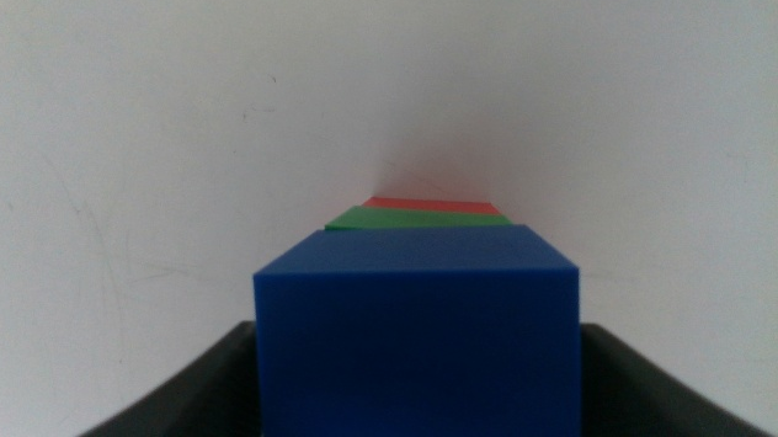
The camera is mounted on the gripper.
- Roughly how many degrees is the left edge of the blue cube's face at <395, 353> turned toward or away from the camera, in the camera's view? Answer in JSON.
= {"direction": "toward", "degrees": 1}
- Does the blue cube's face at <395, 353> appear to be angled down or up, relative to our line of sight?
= down
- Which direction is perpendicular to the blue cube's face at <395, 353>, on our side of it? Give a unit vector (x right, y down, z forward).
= (0.01, 0.08, -1.00)
